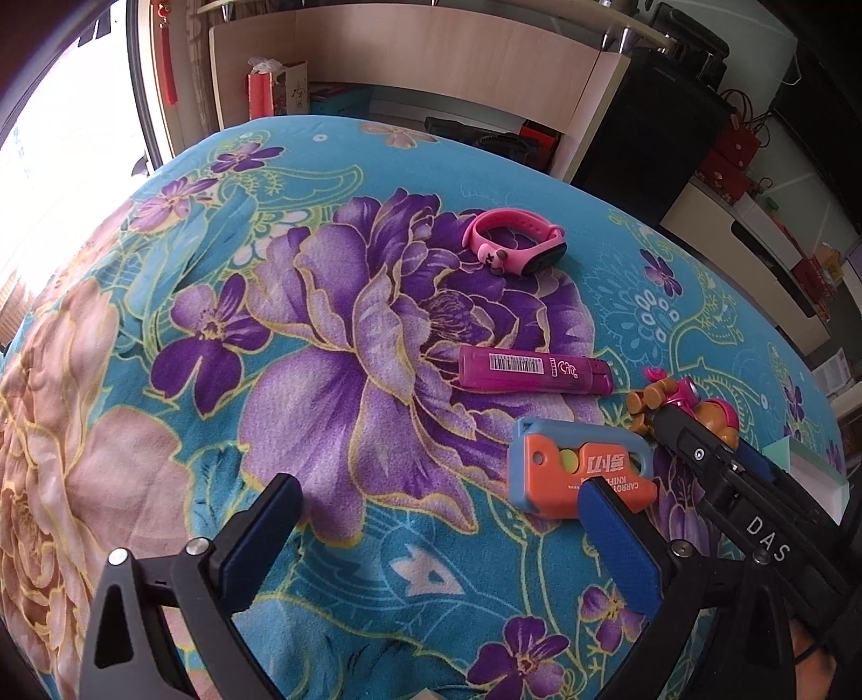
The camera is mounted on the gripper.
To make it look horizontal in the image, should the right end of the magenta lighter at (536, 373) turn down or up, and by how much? Turn it 5 degrees up.
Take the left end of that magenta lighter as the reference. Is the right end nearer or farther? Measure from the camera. Farther.
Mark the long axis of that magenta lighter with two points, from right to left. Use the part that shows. (614, 380) and (458, 367)
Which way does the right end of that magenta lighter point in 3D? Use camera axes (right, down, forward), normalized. (0.99, 0.08, 0.10)
